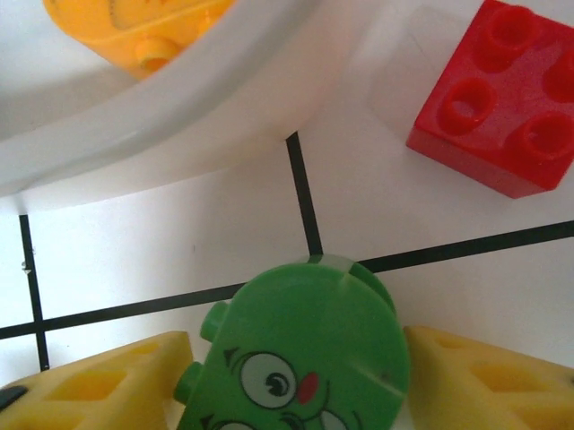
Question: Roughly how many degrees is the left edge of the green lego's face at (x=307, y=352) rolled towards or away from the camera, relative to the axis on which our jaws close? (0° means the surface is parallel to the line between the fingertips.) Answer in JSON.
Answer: {"direction": "away", "degrees": 3}

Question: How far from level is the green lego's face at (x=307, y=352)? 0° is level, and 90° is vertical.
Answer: 11°

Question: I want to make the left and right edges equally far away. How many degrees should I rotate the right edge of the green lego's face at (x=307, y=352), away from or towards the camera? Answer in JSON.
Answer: {"turn": "away", "degrees": 1}

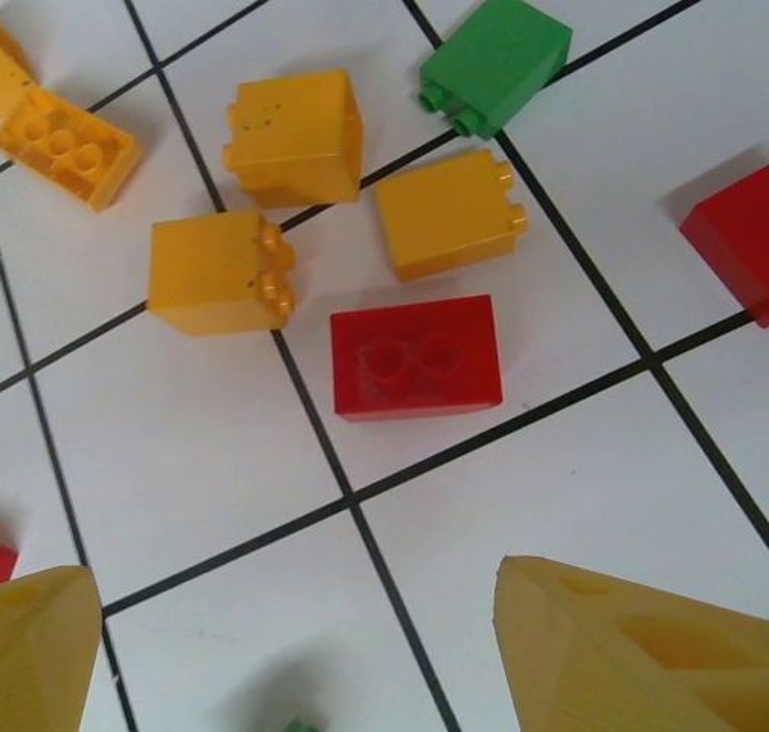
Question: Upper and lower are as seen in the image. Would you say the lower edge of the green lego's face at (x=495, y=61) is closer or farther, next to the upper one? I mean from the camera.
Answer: closer

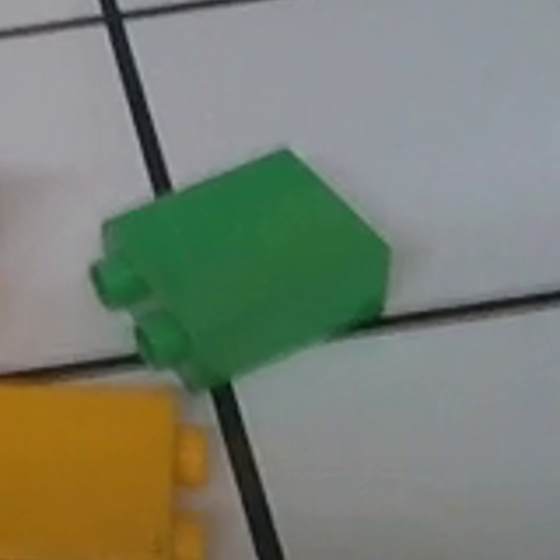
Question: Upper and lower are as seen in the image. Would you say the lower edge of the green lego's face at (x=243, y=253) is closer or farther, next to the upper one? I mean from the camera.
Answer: closer

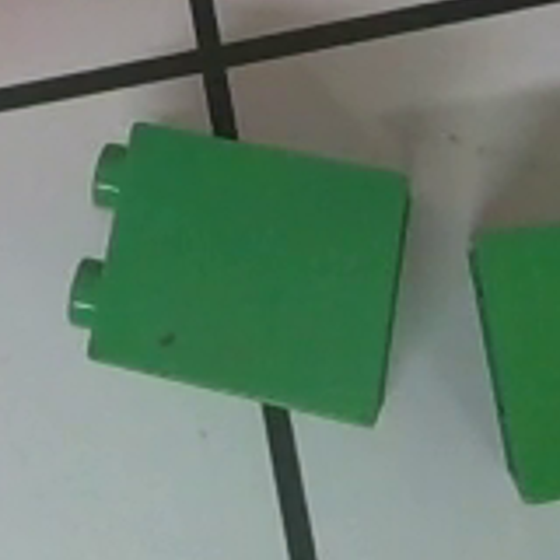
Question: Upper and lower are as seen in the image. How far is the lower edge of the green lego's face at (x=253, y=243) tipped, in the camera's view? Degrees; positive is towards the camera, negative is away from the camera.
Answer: 3

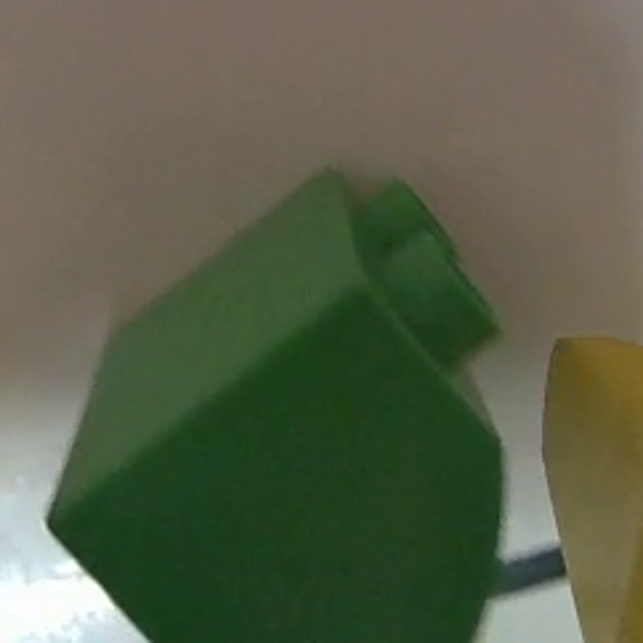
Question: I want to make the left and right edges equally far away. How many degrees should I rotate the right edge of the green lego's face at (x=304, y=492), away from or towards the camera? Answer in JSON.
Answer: {"turn": "towards", "degrees": 7}

